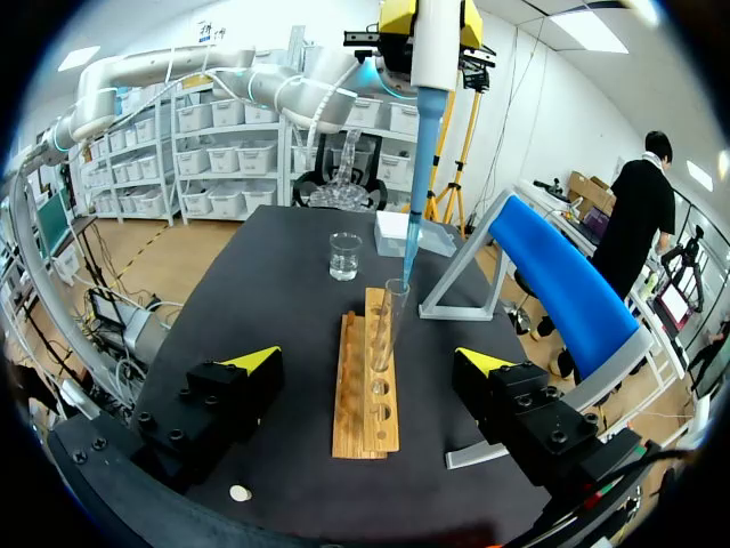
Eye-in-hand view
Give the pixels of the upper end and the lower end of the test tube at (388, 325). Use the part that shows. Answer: (400, 278) and (376, 371)
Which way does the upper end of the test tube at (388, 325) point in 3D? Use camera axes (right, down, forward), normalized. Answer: x=0.09, y=-0.76, z=-0.64
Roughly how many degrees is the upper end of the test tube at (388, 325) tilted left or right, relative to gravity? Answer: Left by 2 deg.
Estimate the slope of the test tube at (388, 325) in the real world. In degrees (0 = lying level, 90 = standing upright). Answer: 88 deg.
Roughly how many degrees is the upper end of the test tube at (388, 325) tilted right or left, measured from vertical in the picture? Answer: Right by 15 deg.
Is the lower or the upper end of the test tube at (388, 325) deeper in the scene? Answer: Lower.
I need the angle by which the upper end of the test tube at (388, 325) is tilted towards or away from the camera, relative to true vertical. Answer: Towards by 2 deg.
